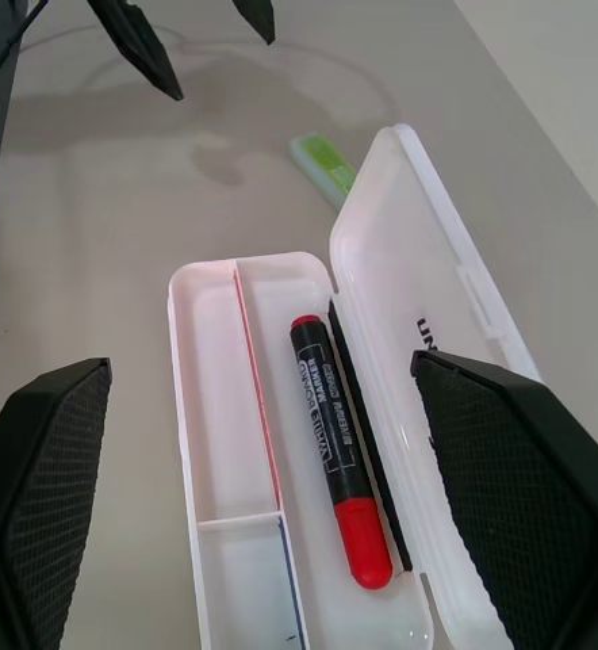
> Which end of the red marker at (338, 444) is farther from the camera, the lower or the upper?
upper
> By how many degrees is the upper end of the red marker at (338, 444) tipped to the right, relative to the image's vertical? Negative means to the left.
-15
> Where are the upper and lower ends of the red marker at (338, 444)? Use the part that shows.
(304, 316) and (376, 588)
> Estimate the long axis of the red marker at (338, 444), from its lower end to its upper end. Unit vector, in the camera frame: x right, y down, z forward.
x=-0.22, y=-0.86, z=0.47
